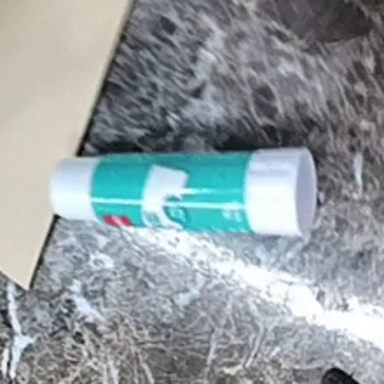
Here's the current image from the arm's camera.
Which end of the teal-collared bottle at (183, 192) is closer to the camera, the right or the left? Right.
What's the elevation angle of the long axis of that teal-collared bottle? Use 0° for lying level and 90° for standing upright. 0 degrees.
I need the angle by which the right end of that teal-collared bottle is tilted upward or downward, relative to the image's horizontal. Down by 2 degrees.
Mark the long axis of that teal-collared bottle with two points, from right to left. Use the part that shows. (315, 196) and (51, 186)
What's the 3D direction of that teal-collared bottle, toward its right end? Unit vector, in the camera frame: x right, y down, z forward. (0.90, 0.04, -0.43)
